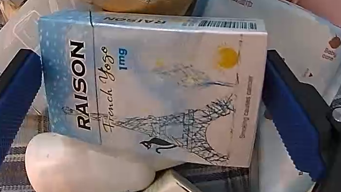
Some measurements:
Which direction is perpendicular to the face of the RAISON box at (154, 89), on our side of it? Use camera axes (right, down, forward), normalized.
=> [-0.12, 0.45, -0.88]
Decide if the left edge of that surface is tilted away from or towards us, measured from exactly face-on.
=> away from us
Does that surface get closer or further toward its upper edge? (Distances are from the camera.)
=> closer
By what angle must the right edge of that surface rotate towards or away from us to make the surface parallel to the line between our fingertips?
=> turn it away from us by 12 degrees
